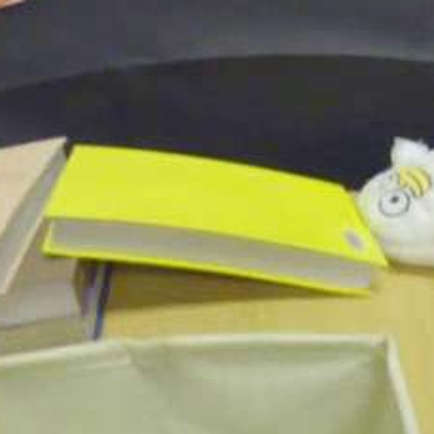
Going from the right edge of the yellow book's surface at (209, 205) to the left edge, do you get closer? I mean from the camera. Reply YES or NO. YES
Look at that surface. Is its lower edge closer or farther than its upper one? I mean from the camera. Closer.
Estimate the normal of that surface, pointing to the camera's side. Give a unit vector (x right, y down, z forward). [0.29, -0.84, -0.46]
